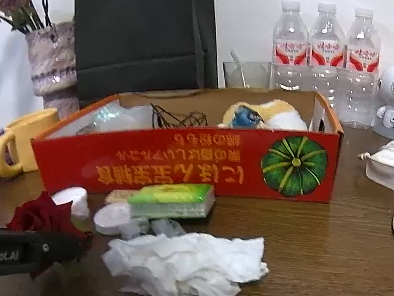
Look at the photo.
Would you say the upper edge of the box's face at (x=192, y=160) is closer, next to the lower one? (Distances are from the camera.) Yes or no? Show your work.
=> Normal (right, down, forward): x=-0.25, y=0.38, z=-0.89
Result: yes
